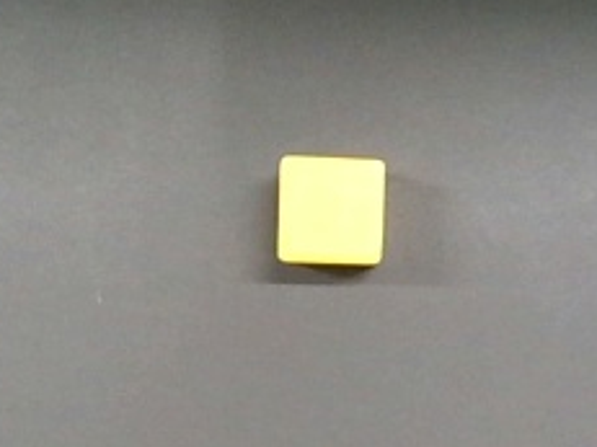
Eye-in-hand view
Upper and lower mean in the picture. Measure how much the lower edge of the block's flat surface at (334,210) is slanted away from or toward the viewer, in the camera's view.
5° toward the viewer
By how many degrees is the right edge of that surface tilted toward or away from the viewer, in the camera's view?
0°
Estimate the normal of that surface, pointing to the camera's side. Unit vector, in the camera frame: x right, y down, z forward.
x=-0.04, y=-0.08, z=-1.00
